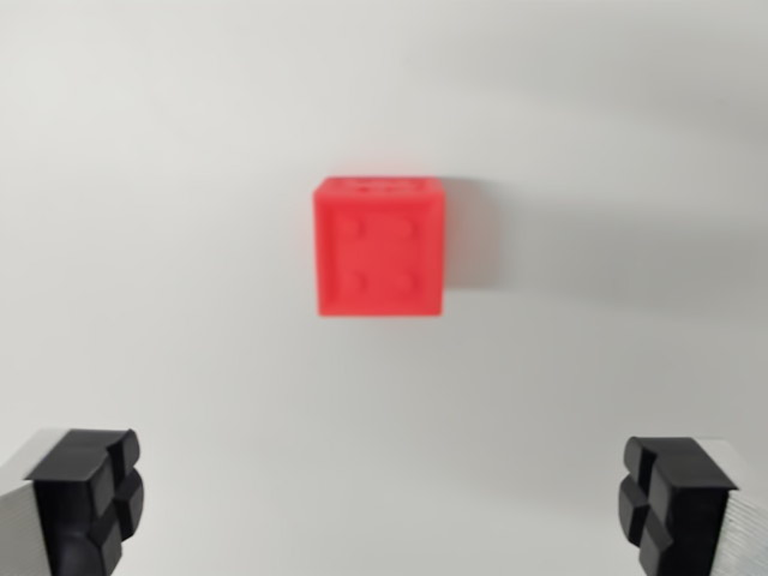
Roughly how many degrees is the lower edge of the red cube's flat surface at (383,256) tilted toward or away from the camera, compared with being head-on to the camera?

away from the camera by 11 degrees

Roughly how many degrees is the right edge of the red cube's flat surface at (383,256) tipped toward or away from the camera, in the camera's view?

away from the camera by 5 degrees

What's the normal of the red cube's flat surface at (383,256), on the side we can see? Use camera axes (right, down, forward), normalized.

(0.08, 0.25, -0.97)

